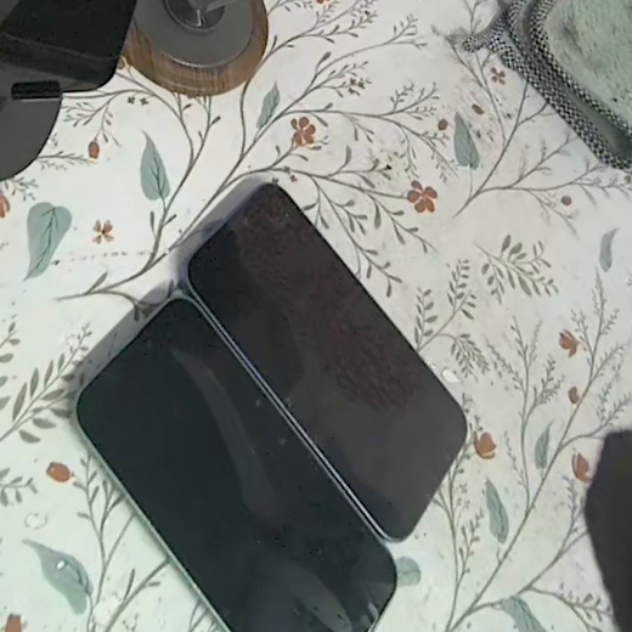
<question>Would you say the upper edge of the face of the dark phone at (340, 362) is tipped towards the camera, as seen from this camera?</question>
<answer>No</answer>
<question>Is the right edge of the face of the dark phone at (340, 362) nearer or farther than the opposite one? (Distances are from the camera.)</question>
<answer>Farther</answer>
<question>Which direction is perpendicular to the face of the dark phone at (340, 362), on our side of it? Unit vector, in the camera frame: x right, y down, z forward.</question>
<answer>[0.44, -0.19, -0.88]</answer>
